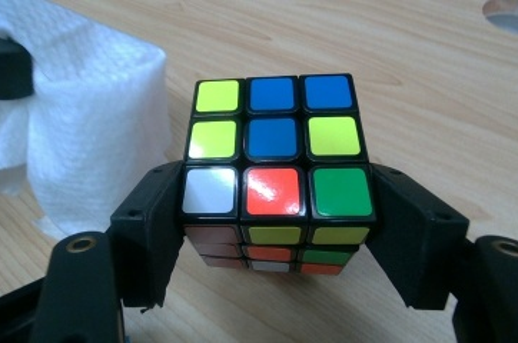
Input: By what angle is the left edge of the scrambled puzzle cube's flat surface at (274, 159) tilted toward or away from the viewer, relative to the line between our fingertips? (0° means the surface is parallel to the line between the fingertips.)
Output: away from the viewer by 6°
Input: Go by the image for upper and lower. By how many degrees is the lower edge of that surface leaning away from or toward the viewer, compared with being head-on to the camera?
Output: toward the viewer by 33°
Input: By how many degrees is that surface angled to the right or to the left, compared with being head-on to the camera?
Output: to the left by 1°
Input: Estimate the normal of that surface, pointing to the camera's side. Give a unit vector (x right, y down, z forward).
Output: (-0.06, -0.51, -0.86)
